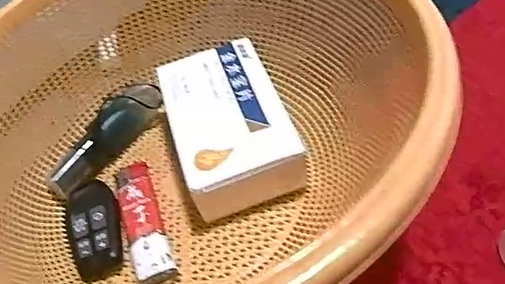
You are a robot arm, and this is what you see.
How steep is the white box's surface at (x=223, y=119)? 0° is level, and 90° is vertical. 7°
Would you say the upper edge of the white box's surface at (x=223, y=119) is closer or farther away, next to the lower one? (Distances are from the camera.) farther away
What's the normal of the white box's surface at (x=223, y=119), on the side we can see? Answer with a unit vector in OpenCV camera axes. x=-0.16, y=-0.60, z=-0.79
